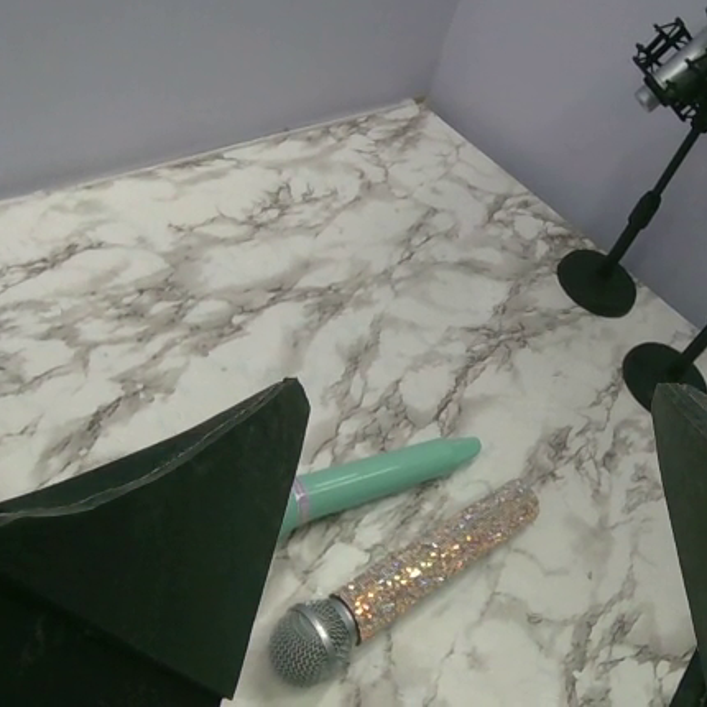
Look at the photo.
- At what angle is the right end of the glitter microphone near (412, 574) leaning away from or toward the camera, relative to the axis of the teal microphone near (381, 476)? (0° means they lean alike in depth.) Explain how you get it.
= Ends: right (531, 491); left (275, 670)
Axis, left to right (right, down, forward): [0.80, -0.28, 0.53]
Other ends: right (480, 444); left (273, 509)
Other axis, left to right: [0.88, -0.15, 0.45]
Result: 2° away
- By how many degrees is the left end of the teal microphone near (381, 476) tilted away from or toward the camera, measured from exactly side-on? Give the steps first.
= Ends: left (273, 509); right (480, 444)
Axis, right to left (right, down, forward): [-0.88, 0.15, -0.45]
Result: 27° toward
